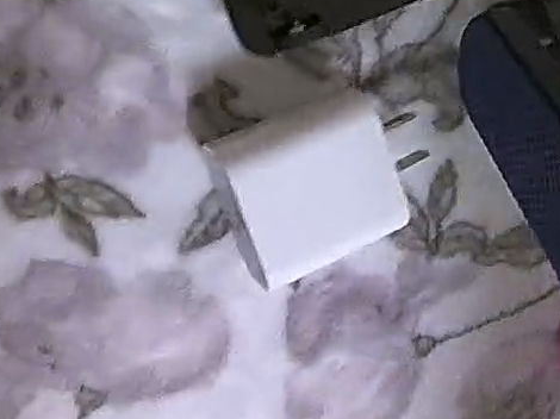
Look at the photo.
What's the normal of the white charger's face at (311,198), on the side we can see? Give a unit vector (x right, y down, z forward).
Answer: (0.30, 0.20, -0.93)
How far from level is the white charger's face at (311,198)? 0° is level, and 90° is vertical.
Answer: 1 degree.
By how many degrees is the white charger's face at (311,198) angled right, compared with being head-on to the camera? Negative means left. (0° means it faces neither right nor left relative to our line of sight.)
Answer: 20
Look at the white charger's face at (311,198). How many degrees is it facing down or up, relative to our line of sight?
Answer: 11 degrees down.
